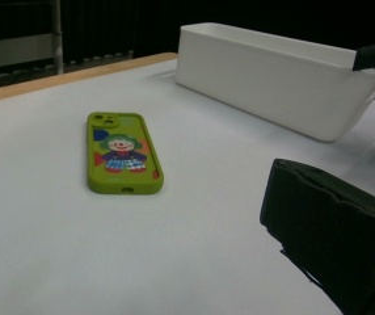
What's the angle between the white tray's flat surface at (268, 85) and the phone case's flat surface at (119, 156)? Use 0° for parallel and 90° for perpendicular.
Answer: 88°
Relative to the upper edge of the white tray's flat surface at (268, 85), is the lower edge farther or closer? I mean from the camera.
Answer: Farther
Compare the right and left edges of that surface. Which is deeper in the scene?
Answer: Left
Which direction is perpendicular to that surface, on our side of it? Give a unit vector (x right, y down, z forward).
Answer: (-0.62, 0.36, -0.70)
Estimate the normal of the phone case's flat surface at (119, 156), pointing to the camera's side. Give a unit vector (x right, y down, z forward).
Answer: (0.21, -0.81, -0.54)
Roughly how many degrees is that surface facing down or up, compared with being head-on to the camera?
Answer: 55° up
